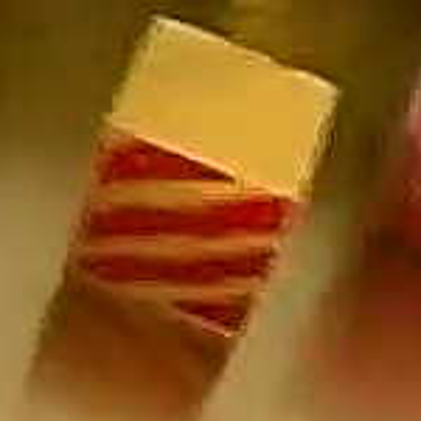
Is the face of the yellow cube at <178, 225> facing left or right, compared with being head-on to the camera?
left
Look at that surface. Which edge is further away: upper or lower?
lower
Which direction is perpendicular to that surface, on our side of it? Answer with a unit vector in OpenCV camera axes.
x=-0.21, y=0.69, z=-0.70
